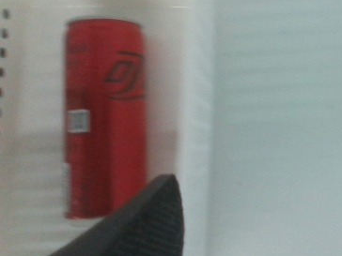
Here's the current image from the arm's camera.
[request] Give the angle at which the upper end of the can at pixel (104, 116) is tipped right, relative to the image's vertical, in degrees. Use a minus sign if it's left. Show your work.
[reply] Ends: upper (102, 18); lower (106, 216)
Result: -1
